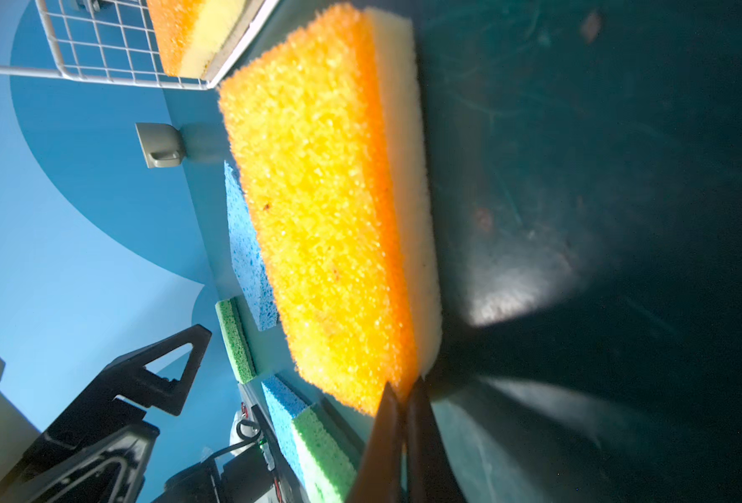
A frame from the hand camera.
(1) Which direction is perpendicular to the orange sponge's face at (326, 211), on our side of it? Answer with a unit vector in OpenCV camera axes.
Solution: (-0.69, 0.32, -0.65)
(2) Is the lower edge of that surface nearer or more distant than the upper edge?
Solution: more distant
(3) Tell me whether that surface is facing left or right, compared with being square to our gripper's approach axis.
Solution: left
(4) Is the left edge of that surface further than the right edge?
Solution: yes
